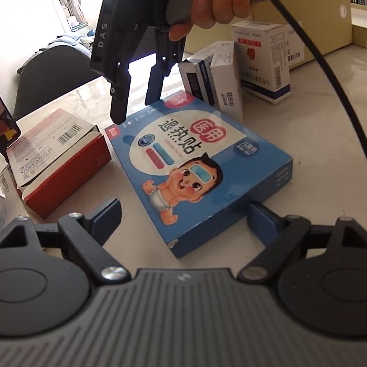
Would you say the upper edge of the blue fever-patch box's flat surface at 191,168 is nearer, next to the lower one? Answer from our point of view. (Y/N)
N

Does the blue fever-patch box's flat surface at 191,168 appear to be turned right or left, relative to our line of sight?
Left

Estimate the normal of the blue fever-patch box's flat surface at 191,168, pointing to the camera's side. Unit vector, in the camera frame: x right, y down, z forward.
x=-0.25, y=-0.64, z=-0.73

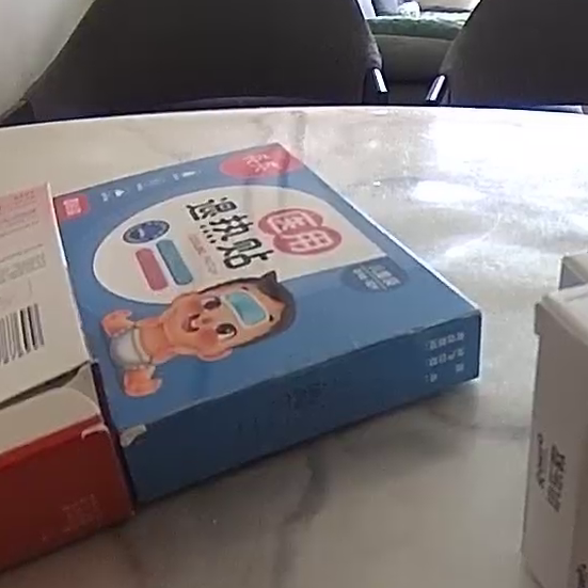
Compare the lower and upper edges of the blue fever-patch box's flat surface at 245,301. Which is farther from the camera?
The upper edge

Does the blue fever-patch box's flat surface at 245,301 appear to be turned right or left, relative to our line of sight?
Left

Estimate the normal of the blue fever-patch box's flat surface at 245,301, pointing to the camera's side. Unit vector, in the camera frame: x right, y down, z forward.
x=-0.09, y=-0.87, z=-0.48

